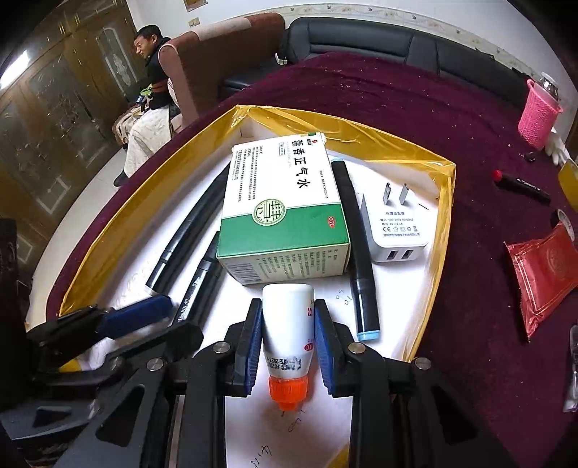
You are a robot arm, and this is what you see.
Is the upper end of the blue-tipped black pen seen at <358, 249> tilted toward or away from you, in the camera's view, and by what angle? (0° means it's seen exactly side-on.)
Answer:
Away from me by 29 deg.
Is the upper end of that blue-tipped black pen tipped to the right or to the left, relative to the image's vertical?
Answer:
To the left.
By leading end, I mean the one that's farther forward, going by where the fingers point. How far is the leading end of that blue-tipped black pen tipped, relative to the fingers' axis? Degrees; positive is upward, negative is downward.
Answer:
49
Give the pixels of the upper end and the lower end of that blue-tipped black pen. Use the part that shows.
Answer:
<340, 159> and <369, 340>
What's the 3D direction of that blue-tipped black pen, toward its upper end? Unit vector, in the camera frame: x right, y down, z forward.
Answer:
(-0.01, -0.87, 0.50)
